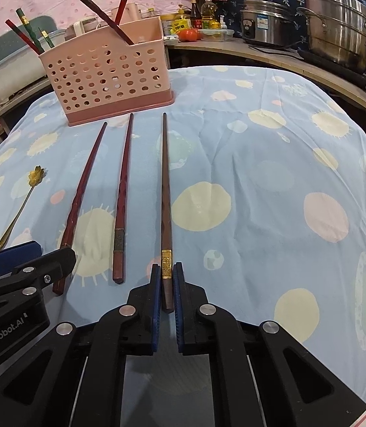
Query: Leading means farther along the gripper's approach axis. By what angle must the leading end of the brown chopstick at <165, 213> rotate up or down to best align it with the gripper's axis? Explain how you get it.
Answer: Ends: upper <164, 113>; lower <167, 313>
Axis, lower to upper (right, down, forward): x=-0.06, y=-0.78, z=0.62
Fingers: x=-0.08, y=-0.22, z=0.97
Result: turn it down by 39°
